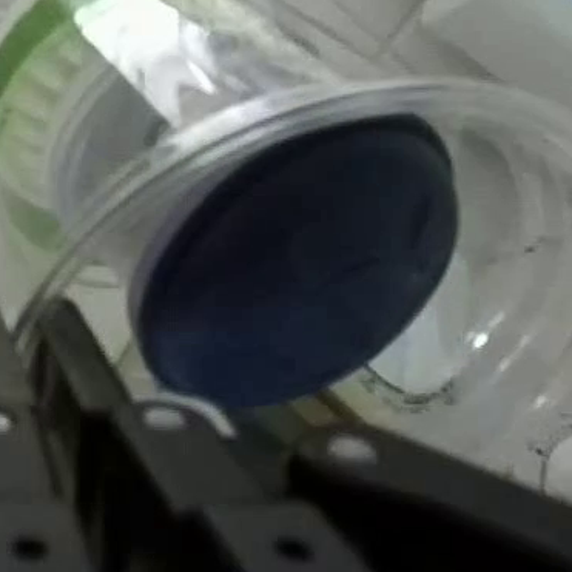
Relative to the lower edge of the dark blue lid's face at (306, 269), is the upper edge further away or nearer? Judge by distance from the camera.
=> nearer
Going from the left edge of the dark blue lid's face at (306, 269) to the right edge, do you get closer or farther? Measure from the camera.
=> farther
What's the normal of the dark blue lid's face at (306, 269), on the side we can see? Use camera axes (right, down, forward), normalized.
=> (0.47, 0.51, -0.72)
